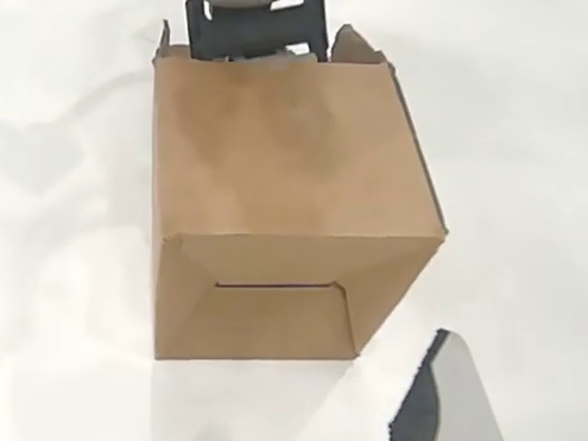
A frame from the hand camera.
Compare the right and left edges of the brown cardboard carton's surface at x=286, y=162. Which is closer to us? The left edge.
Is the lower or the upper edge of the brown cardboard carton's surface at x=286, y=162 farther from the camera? The upper edge.
